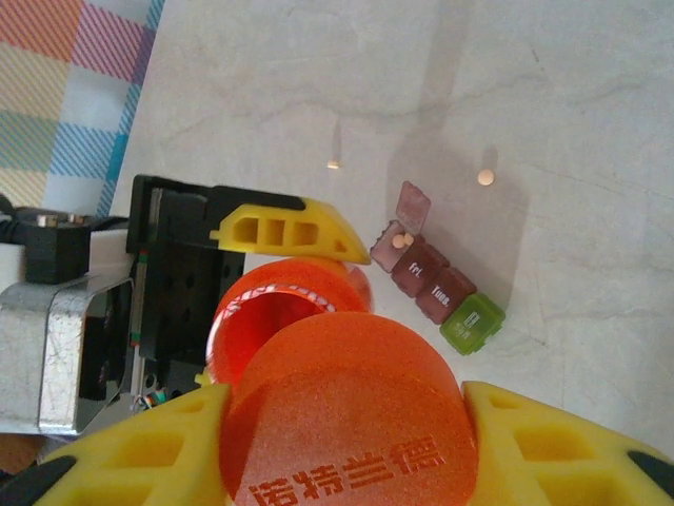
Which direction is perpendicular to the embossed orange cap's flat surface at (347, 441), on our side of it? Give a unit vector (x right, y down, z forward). x=-0.02, y=0.25, z=-0.97
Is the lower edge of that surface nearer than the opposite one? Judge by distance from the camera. no
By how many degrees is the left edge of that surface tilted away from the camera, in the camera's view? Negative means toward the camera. 0
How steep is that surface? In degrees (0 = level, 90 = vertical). 38°
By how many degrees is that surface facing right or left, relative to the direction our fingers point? 2° left
